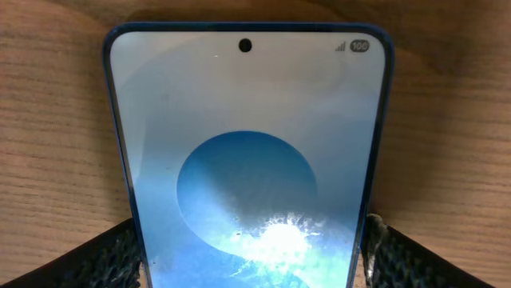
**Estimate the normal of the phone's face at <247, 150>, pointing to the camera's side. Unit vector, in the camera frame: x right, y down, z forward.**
[-0.02, 0.34, -0.94]

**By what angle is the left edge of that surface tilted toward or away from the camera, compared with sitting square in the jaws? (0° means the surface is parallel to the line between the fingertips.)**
away by 1°

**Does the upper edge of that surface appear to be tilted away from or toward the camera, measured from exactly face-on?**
toward

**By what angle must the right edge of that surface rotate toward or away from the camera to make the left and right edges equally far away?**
turn it away from the camera by 3°

